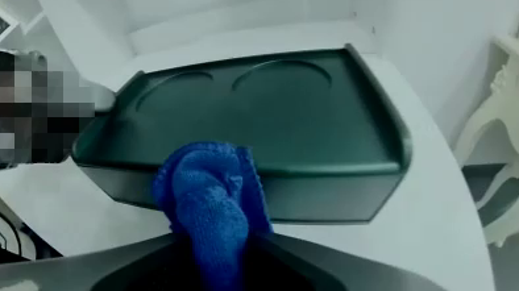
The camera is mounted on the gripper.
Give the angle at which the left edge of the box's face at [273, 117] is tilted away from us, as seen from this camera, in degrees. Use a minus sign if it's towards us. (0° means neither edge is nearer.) 8
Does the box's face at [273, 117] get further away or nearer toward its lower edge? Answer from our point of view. Nearer.
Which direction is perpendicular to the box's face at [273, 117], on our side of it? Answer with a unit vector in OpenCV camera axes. (-0.13, -0.66, -0.74)
